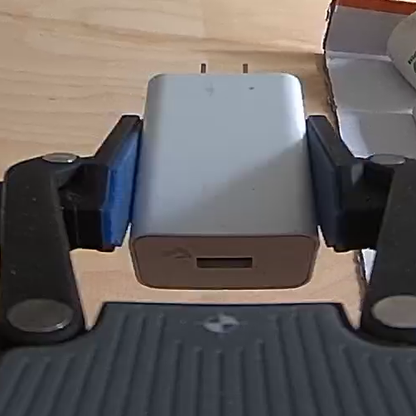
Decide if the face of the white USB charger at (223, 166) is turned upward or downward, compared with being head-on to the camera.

Upward.

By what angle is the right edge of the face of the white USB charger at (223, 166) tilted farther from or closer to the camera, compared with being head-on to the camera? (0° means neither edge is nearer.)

1° closer to the camera.

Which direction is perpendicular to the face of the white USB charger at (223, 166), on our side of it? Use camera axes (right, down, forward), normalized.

(-0.03, -0.61, -0.79)

